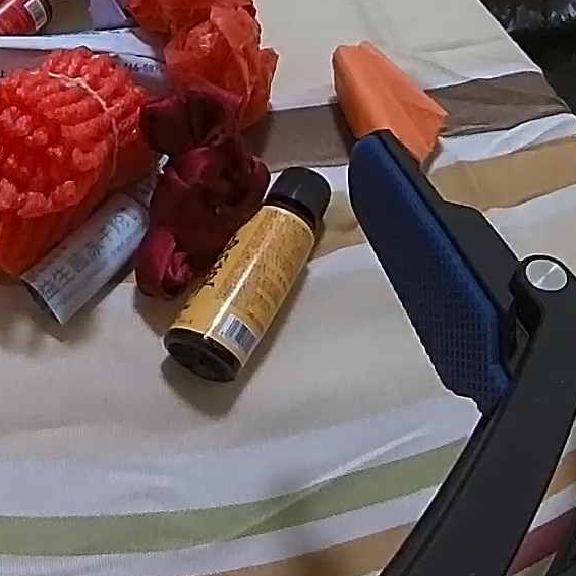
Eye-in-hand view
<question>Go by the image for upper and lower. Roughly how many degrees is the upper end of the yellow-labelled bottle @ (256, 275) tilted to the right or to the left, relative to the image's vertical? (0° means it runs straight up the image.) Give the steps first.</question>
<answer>Ends: upper (314, 171); lower (192, 374)
Result: 31 degrees right</answer>
